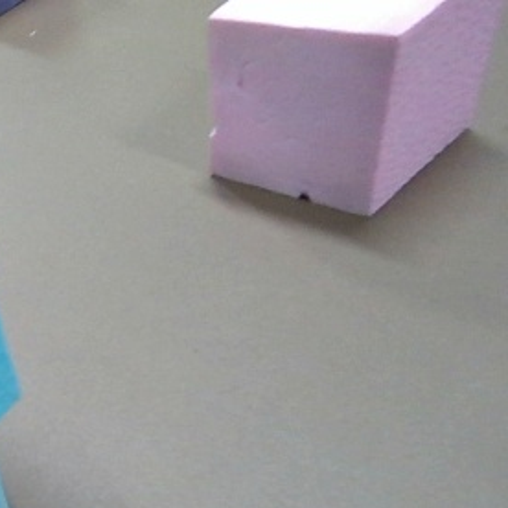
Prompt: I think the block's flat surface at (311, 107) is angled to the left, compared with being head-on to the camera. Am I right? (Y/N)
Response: Y

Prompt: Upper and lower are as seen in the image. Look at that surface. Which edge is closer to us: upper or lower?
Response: Upper.

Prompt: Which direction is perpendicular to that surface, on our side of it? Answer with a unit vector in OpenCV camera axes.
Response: (-0.52, 0.54, -0.66)

